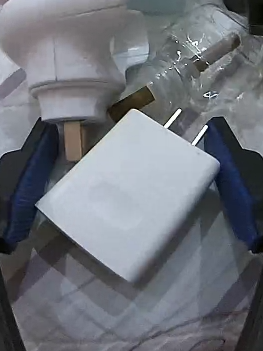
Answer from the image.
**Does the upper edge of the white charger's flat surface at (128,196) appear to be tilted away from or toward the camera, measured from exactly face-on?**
away

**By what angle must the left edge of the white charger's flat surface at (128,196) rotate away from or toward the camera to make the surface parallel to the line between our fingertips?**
0°

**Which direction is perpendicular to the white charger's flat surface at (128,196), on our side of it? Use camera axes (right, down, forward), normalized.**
[0.03, -0.35, -0.94]

